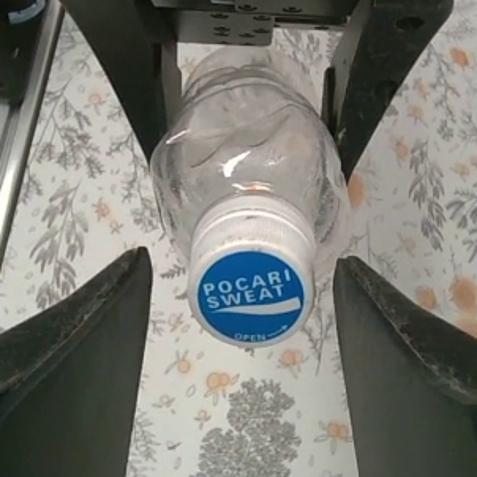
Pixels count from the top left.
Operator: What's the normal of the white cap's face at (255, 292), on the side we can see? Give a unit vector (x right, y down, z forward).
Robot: x=-0.01, y=0.41, z=-0.91
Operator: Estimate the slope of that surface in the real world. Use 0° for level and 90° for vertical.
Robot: 45°
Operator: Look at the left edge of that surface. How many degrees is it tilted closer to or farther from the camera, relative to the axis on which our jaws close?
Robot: 0°
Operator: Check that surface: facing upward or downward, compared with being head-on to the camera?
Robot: downward
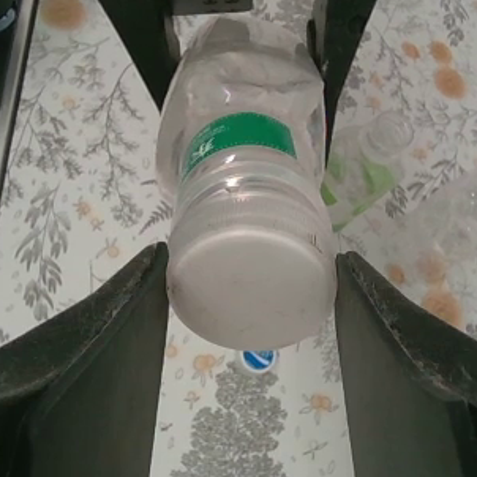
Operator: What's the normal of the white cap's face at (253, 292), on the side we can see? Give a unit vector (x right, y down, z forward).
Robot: x=-0.04, y=0.57, z=-0.82
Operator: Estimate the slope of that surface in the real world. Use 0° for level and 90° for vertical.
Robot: 58°
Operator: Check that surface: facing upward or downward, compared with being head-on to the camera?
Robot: downward
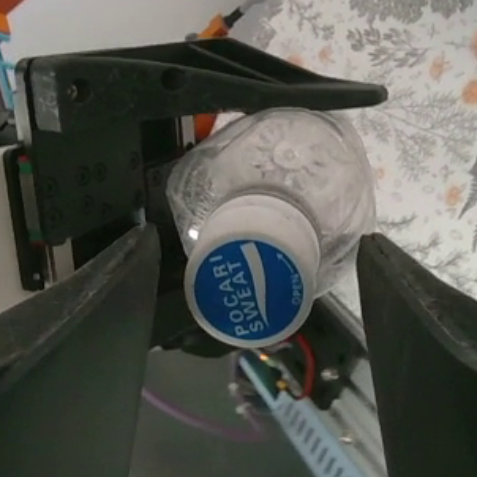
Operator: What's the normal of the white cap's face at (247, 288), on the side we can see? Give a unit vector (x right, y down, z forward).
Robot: x=-0.14, y=0.34, z=-0.93
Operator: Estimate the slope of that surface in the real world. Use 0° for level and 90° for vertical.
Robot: 53°
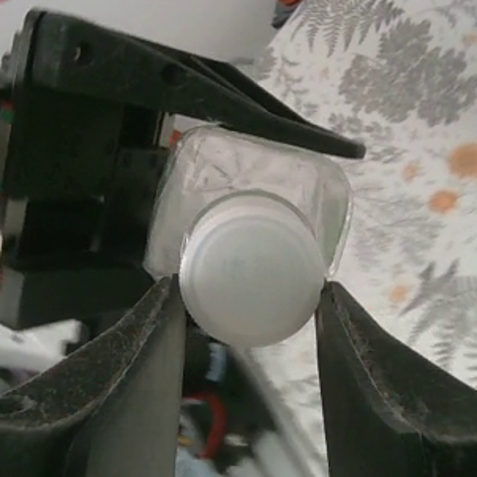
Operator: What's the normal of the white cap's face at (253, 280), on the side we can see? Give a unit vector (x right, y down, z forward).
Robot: x=0.04, y=0.14, z=-0.99
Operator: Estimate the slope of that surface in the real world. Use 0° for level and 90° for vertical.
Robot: 55°
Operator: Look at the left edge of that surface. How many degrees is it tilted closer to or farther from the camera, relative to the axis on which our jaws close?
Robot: 5° closer to the camera
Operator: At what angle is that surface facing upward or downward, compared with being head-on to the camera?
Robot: 12° downward
